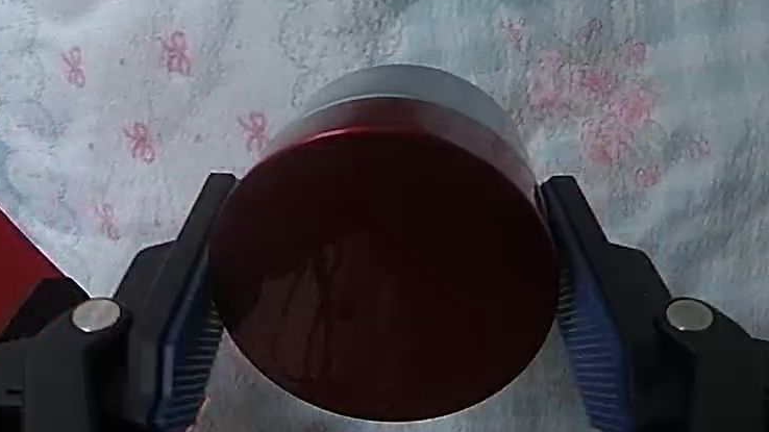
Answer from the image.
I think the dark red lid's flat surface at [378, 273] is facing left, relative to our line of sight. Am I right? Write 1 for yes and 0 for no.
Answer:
1
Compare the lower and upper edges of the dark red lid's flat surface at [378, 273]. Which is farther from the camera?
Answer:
The lower edge
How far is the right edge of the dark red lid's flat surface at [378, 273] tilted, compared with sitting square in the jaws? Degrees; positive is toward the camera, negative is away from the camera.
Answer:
7
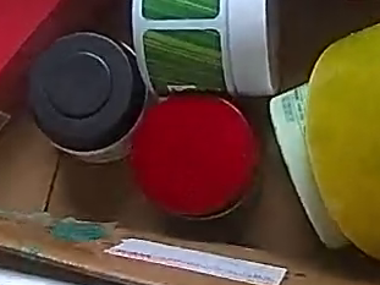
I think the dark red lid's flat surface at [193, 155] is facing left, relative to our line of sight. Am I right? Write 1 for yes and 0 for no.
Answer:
1
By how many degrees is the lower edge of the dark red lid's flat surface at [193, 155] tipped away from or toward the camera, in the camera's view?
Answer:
8° toward the camera
